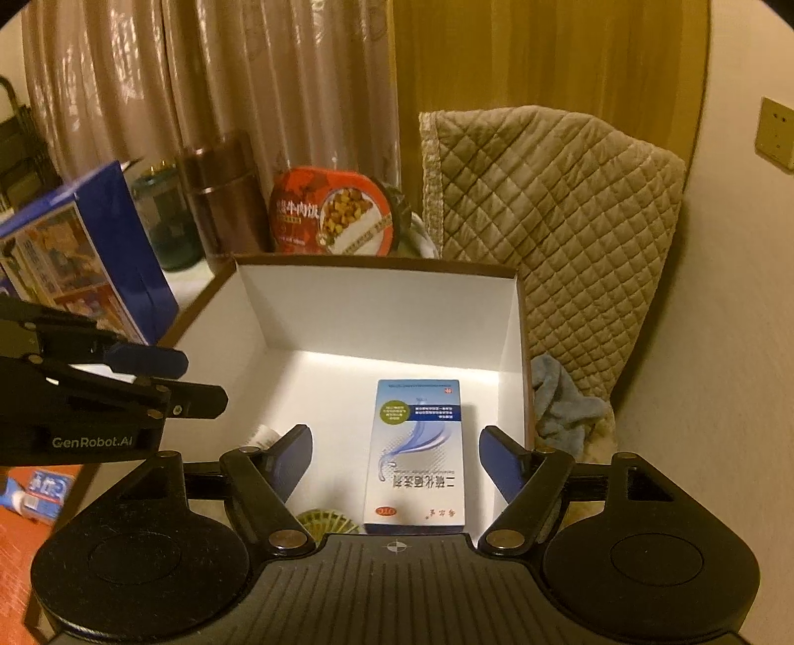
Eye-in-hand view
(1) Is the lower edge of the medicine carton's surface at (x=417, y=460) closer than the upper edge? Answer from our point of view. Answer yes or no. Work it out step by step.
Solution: Normal (right, down, forward): [-0.06, -0.73, -0.68]
Result: Yes.
